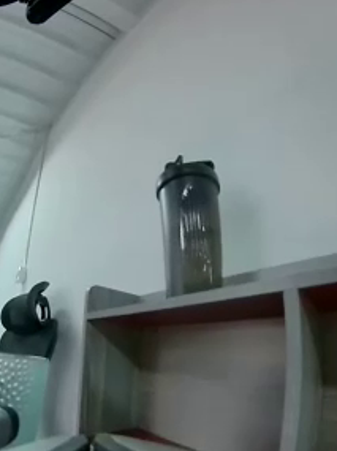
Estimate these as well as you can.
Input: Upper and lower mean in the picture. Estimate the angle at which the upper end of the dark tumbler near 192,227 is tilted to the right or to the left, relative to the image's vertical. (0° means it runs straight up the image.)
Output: 4° to the left
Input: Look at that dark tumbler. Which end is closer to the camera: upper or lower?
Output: the lower end
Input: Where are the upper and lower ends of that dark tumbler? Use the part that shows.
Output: 185,156 and 195,296
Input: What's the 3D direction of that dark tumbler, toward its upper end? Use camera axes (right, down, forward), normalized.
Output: (-0.05, -0.91, 0.42)
